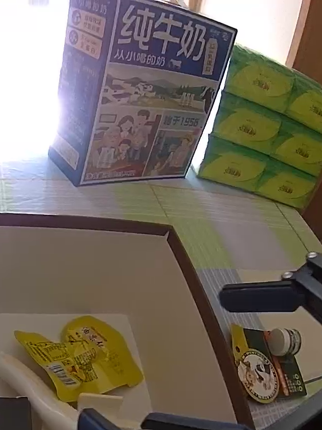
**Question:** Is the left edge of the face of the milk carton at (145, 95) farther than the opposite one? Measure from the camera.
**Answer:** no

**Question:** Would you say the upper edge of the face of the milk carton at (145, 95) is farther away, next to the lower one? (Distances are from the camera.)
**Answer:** no

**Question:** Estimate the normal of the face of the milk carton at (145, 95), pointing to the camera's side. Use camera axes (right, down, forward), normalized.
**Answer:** x=0.58, y=0.63, z=-0.52

